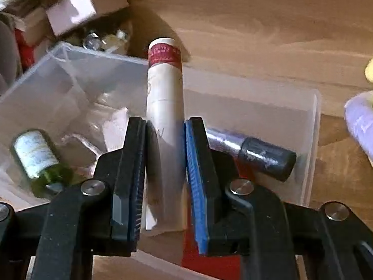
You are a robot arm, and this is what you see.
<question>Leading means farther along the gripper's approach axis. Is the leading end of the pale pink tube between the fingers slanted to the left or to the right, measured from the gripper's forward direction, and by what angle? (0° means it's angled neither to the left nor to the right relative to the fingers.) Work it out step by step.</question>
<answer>Ends: upper (x=166, y=38); lower (x=165, y=231)
Axis, lower to upper (right, down, forward): x=-0.03, y=-0.92, z=0.39
Fingers: x=-0.08, y=-0.52, z=0.85
Result: 1 degree right</answer>
